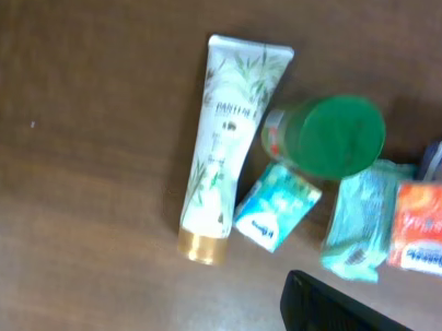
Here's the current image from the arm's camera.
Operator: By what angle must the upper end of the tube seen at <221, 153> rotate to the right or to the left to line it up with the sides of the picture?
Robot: Turn it 13° left
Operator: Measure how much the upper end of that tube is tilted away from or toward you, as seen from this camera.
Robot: 4° away
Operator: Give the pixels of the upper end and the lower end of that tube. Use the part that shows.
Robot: <248, 39> and <195, 261>
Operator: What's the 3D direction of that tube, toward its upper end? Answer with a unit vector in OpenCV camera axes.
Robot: (0.22, -0.97, 0.04)
